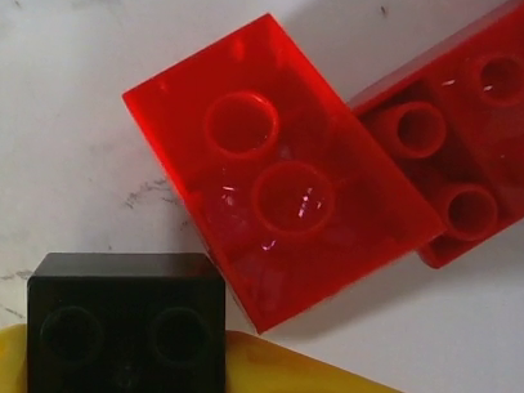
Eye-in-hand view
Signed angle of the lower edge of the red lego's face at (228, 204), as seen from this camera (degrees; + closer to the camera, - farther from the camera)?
1
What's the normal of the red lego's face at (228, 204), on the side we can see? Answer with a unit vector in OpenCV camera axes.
x=0.13, y=-0.03, z=-0.99
